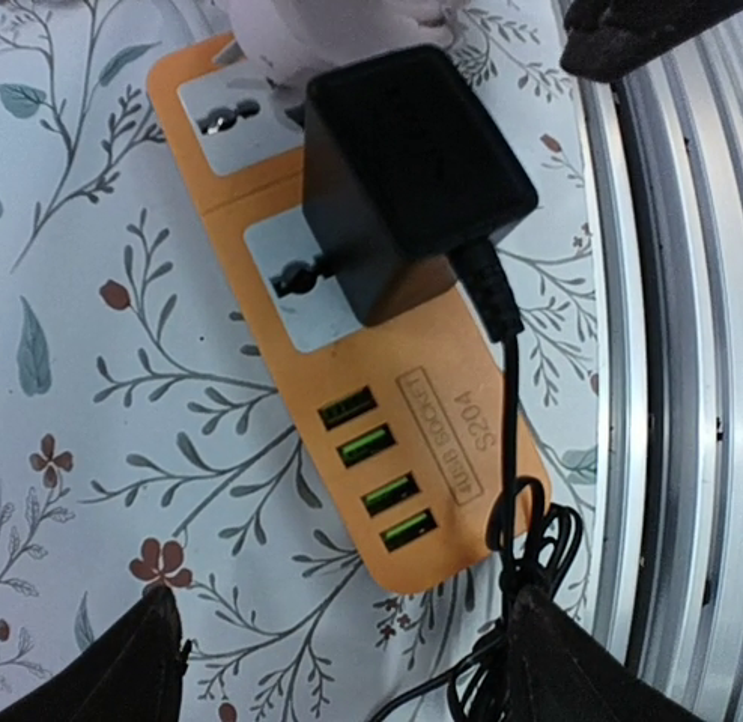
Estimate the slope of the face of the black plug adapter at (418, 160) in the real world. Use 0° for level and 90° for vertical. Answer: 1°
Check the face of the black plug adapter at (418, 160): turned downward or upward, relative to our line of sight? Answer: Up
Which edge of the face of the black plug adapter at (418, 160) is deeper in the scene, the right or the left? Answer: Right
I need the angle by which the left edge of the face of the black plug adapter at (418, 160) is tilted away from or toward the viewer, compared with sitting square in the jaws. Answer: 4° toward
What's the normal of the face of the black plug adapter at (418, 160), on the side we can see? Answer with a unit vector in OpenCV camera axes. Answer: x=0.11, y=-0.12, z=-0.99
